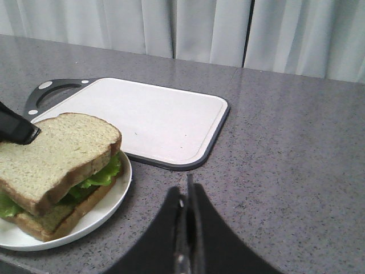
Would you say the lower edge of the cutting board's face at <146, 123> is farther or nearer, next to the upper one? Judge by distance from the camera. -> nearer
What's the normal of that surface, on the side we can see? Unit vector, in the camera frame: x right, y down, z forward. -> x=0.02, y=-0.83, z=-0.56
